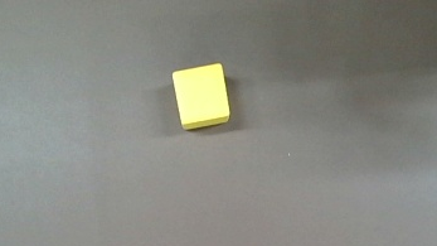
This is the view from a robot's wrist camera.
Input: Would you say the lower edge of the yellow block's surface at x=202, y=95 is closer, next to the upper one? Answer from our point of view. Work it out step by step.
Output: Normal (right, down, forward): x=0.04, y=-0.11, z=-0.99
Result: yes
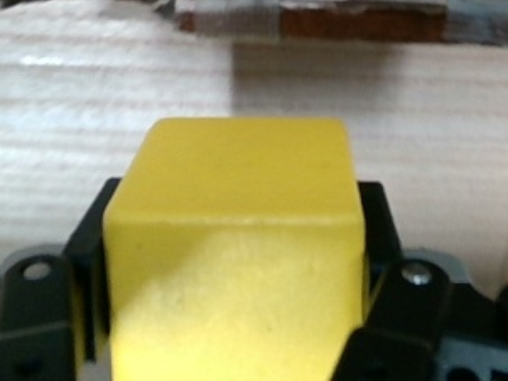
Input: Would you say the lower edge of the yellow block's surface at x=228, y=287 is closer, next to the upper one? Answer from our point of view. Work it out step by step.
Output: Normal (right, down, forward): x=-0.04, y=0.44, z=-0.90
Result: no
